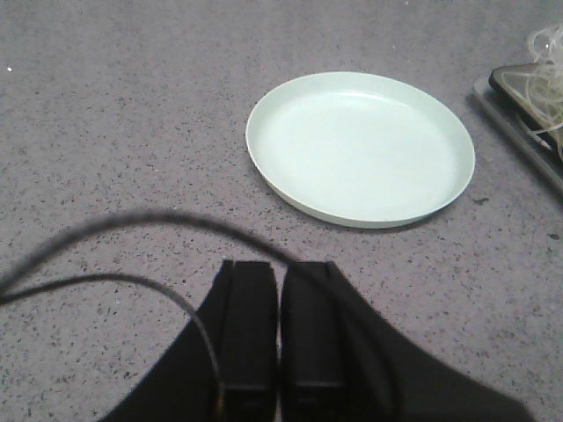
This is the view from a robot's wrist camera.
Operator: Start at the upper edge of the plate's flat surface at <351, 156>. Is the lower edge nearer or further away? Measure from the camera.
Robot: Nearer.
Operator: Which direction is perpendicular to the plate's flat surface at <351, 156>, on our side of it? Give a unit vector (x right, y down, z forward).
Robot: (0.02, -0.64, -0.77)
